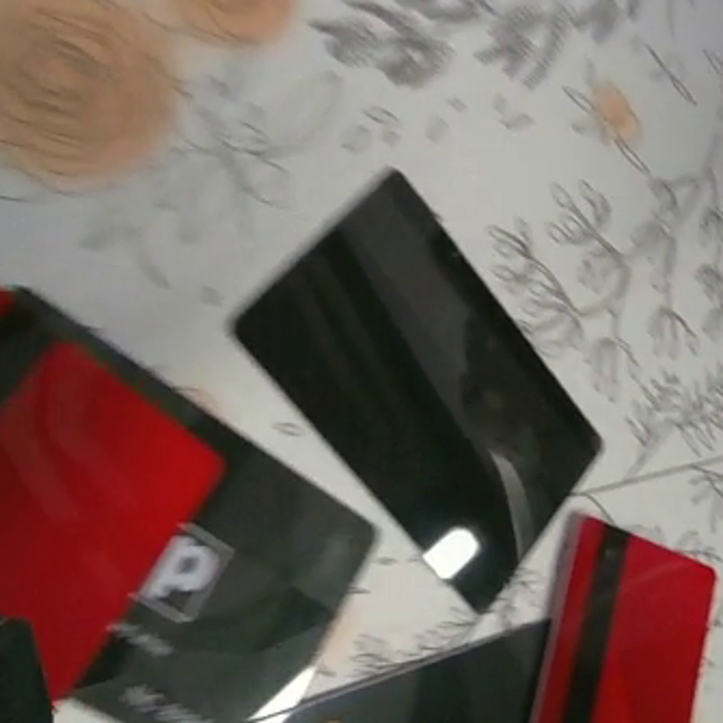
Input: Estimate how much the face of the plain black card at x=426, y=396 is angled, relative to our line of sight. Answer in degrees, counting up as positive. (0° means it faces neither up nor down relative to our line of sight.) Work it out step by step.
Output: Normal (right, down, forward): (0.49, -0.07, -0.87)
Result: 3
